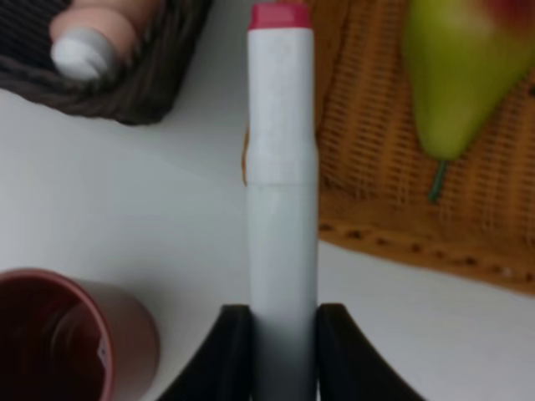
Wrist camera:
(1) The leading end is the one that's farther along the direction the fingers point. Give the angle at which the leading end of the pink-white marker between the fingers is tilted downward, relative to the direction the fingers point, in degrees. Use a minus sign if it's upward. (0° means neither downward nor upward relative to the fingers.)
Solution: -74
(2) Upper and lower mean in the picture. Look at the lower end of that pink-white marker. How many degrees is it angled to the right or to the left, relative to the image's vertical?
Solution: right by 1 degree
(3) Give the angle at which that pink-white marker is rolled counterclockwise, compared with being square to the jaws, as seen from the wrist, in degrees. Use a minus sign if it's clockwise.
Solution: 1
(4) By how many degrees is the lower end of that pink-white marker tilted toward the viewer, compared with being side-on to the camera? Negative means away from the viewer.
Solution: -7
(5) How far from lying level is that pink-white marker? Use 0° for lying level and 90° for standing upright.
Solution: 17 degrees
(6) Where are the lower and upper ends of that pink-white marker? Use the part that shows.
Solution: 287,400 and 282,3
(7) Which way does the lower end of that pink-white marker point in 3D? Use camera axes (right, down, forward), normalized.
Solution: x=0.02, y=0.99, z=0.10
